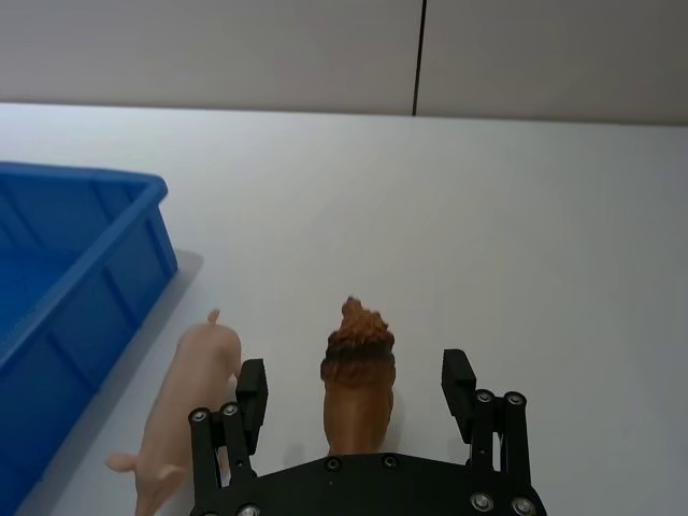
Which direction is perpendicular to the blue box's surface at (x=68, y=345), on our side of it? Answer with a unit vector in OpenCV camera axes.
(0.98, 0.16, -0.08)
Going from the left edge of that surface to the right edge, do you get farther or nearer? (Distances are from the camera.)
farther
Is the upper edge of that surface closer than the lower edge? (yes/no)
yes
